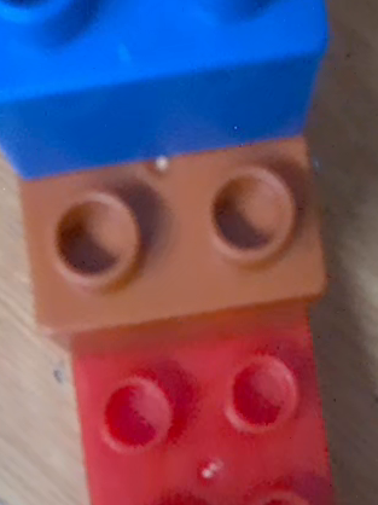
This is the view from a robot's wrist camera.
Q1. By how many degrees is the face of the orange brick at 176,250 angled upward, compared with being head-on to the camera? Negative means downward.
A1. 13

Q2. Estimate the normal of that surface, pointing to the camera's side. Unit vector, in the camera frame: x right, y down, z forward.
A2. (0.00, -0.22, -0.97)

